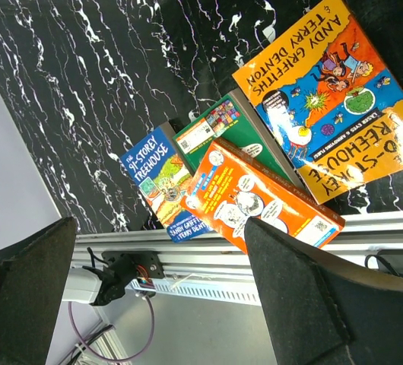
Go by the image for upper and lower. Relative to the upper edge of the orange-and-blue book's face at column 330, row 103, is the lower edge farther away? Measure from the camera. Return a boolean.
True
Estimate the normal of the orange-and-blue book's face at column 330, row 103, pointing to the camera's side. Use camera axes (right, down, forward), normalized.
[-0.44, 0.38, -0.81]
